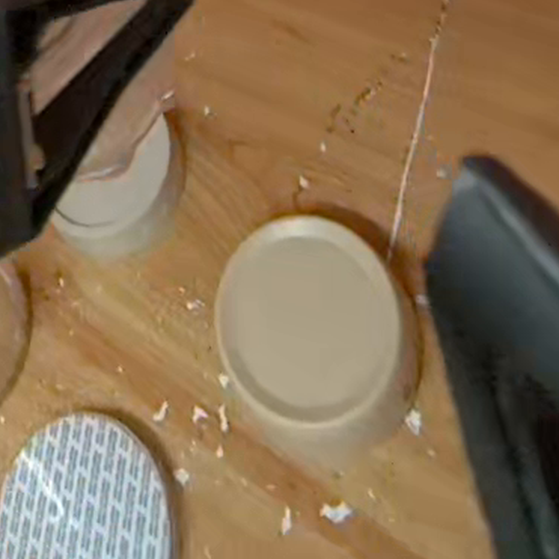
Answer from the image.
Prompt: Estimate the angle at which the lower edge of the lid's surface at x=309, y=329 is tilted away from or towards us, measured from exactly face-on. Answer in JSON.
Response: {"direction": "towards", "degrees": 19}

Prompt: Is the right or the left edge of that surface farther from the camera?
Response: Left

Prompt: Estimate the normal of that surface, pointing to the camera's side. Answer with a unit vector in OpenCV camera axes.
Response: x=-0.32, y=-0.33, z=-0.89

